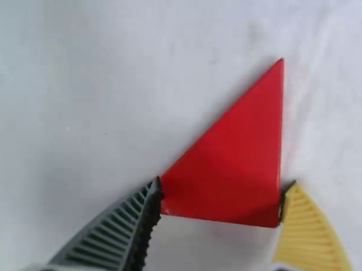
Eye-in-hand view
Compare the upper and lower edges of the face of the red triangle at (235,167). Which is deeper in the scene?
Lower
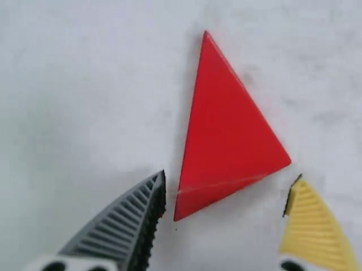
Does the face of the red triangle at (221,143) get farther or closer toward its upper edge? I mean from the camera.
Closer
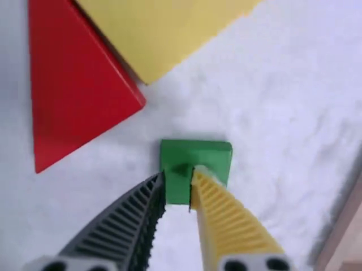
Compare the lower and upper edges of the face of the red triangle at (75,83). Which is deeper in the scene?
Lower
